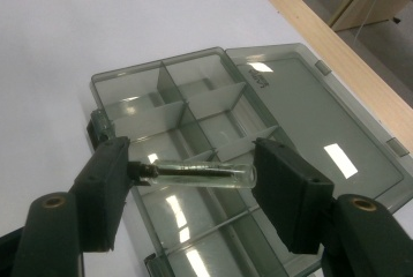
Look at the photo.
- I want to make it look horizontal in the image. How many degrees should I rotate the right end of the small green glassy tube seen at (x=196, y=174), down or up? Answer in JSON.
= {"turn": "up", "degrees": 3}
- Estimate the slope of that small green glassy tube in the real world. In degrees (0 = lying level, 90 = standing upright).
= 10 deg
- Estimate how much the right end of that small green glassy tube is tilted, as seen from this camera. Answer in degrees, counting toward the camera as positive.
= -3
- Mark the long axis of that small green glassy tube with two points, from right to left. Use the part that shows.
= (x=255, y=177) and (x=139, y=171)
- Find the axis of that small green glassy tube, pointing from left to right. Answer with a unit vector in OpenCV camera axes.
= (1.00, 0.04, 0.08)
